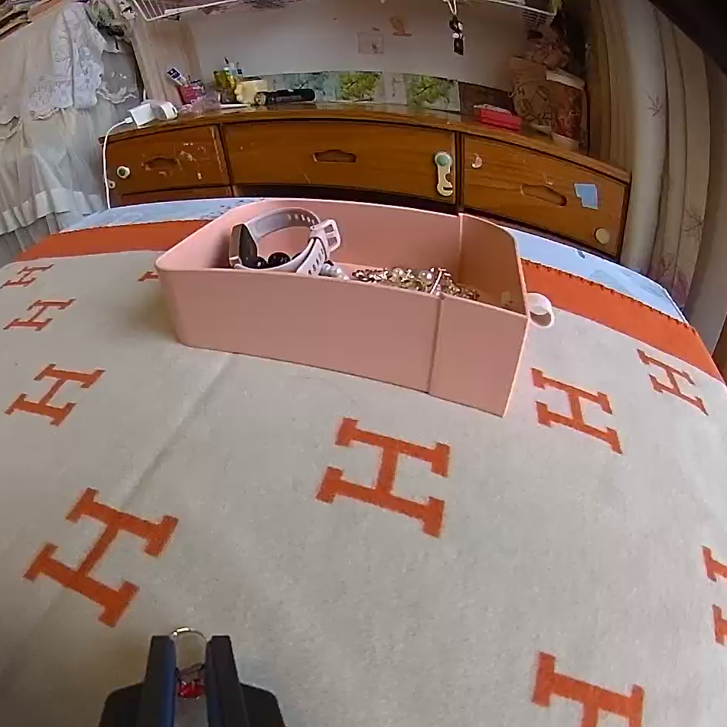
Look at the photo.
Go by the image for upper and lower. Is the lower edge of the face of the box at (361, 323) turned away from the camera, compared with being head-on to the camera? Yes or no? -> Yes
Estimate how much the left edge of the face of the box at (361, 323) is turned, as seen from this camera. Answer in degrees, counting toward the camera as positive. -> -18
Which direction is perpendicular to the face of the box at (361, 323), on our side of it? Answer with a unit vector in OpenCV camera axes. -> (-0.27, 0.54, -0.80)
